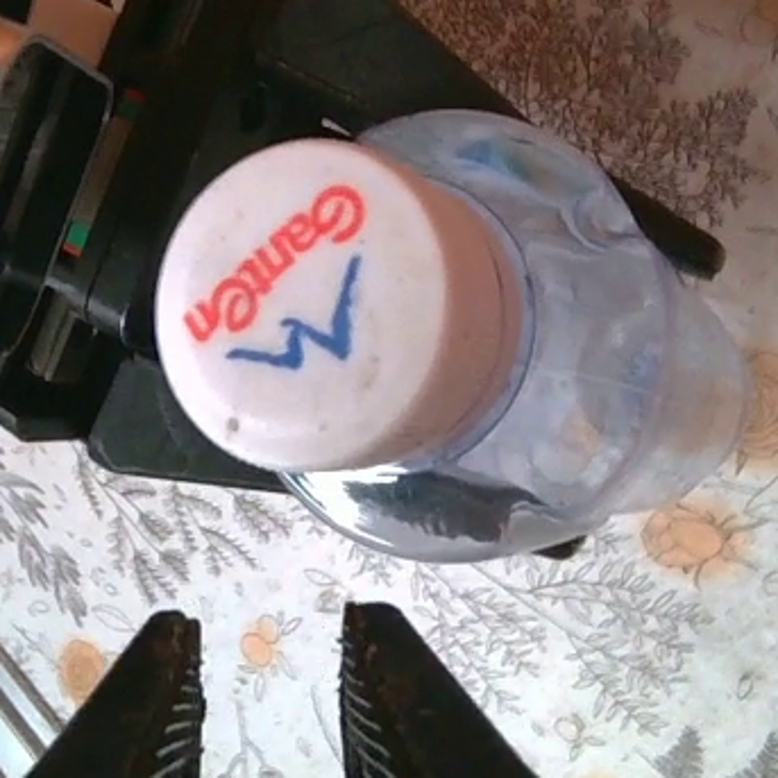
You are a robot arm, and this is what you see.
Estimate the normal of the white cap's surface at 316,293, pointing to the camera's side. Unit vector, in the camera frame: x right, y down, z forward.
[-0.33, -0.04, -0.94]

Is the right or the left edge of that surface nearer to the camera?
The right edge

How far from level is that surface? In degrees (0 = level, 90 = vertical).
8°

